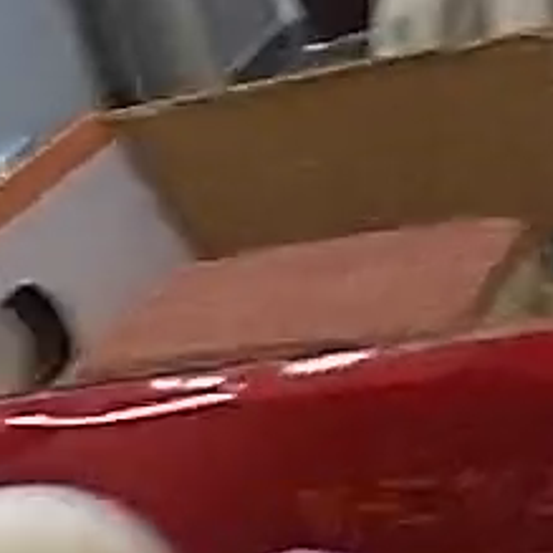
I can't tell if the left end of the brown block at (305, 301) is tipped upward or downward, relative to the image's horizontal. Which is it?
Down.
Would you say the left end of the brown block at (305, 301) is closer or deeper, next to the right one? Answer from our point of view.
Deeper.
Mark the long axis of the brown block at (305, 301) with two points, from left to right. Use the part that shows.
(71, 347) and (539, 259)
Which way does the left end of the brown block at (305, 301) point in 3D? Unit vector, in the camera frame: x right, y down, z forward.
x=-0.96, y=0.19, z=0.23
